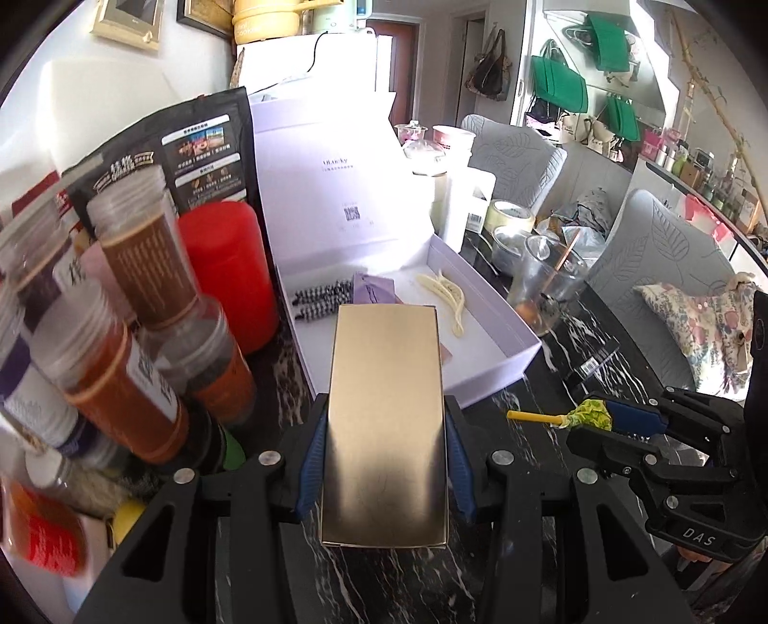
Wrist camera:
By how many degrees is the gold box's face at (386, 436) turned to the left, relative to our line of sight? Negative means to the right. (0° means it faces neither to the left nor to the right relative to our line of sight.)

-2

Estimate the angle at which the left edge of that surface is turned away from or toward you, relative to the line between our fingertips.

0 deg.

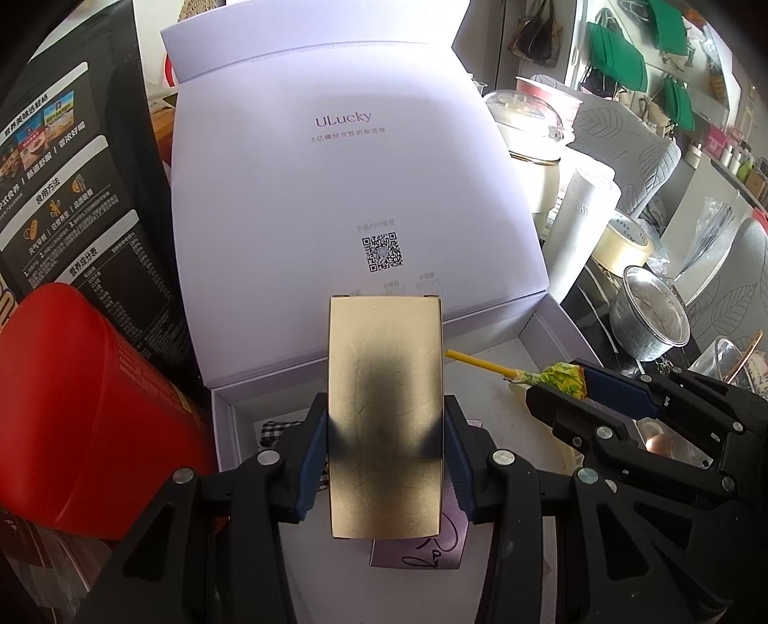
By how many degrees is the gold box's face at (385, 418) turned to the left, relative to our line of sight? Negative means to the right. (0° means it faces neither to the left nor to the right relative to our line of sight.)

-3

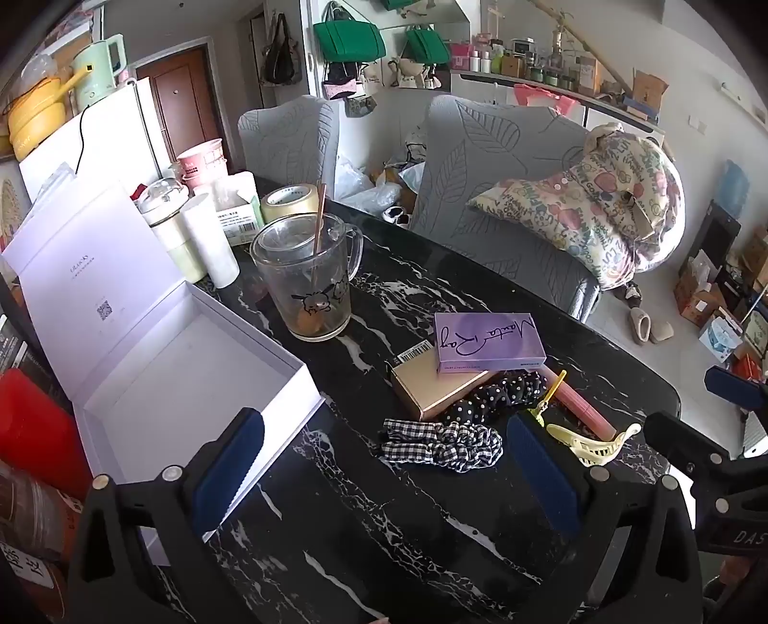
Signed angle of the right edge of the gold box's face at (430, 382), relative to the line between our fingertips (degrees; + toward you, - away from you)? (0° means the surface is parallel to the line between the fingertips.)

4

